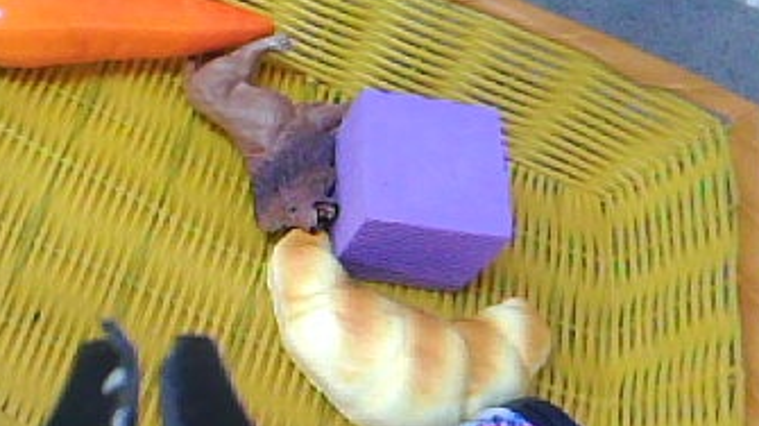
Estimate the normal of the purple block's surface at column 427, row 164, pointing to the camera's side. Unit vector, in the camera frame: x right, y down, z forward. x=0.31, y=-0.46, z=-0.83
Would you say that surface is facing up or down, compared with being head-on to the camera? up
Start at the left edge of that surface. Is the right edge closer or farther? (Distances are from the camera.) farther
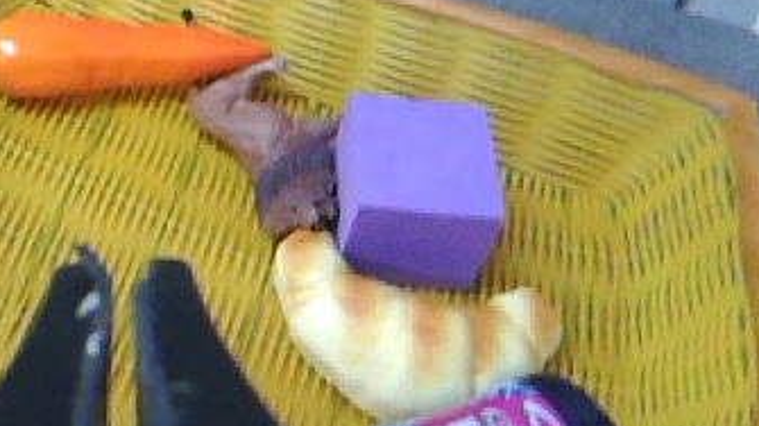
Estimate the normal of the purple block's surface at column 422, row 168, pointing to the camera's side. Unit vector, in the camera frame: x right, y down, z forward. x=0.21, y=-0.58, z=-0.79
